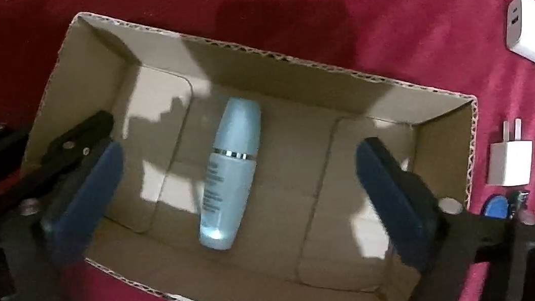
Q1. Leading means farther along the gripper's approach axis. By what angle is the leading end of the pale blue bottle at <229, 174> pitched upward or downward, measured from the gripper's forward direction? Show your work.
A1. Ends: upper <245, 98>; lower <213, 249>
Axis, lower to upper (right, down, forward): (0.18, -0.98, 0.03)
Fingers: (-0.07, -0.54, 0.84)
Result: Upward by 56 deg

